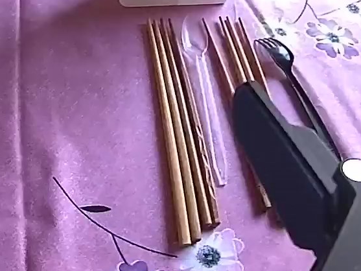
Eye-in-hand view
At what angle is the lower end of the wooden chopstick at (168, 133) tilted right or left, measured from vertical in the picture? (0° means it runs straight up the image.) right by 9°
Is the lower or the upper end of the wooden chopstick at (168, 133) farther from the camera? upper
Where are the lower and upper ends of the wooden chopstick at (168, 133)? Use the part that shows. (183, 245) and (149, 21)
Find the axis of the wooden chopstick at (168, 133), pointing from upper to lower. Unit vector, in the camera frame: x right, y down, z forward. [0.16, 0.83, -0.54]
